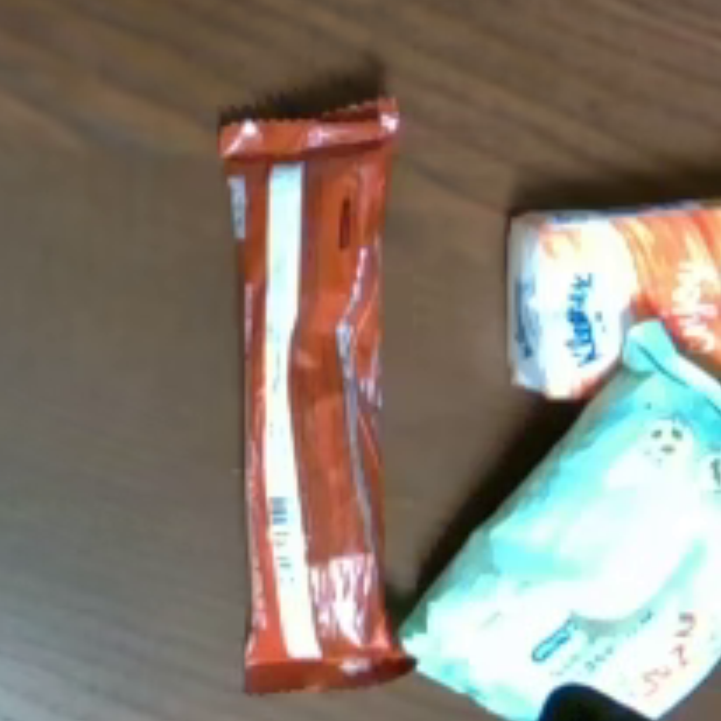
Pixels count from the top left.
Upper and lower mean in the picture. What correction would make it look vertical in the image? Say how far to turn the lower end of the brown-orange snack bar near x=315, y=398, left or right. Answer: 0 deg
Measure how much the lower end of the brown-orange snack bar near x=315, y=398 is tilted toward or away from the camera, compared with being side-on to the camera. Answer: Away by 12 deg
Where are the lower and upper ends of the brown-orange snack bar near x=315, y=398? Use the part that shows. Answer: x=315, y=695 and x=314, y=106
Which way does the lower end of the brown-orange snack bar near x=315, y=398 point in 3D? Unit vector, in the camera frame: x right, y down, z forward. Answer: [-0.01, 0.99, 0.16]
